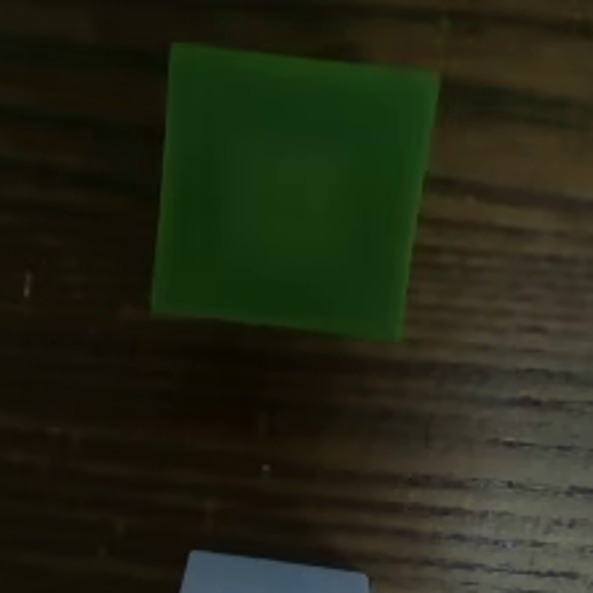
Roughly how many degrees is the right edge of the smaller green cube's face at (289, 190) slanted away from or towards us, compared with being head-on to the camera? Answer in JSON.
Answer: {"direction": "none", "degrees": 0}
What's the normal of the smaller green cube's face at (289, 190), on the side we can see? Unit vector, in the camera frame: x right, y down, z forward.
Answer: (0.01, 0.06, -1.00)
